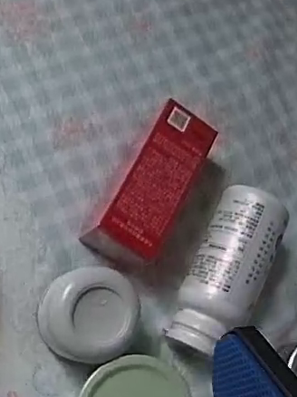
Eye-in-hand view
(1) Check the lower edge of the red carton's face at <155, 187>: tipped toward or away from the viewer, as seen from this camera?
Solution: toward
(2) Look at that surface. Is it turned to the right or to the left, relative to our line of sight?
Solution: right
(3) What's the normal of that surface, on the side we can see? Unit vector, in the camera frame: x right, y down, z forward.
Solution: [0.39, -0.26, -0.88]
